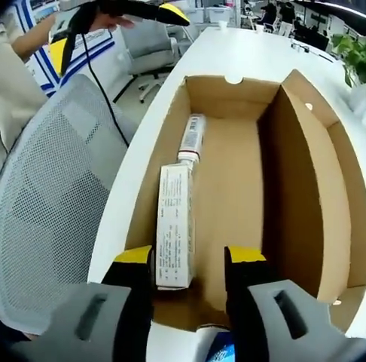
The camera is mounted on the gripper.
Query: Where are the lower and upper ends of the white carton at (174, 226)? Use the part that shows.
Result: (171, 289) and (177, 163)
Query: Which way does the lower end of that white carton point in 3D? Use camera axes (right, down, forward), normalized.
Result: x=-0.04, y=0.90, z=-0.44
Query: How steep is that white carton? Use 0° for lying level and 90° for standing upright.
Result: 1 degree.
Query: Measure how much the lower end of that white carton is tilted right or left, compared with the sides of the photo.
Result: 3 degrees left.
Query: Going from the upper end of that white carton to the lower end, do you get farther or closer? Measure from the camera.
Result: Closer.
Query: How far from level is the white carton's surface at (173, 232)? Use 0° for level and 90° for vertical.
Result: 3 degrees.
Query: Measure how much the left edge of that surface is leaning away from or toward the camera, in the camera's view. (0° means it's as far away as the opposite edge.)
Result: 10 degrees away from the camera.
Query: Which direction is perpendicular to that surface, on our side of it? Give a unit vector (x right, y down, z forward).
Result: x=-0.12, y=-0.44, z=-0.89
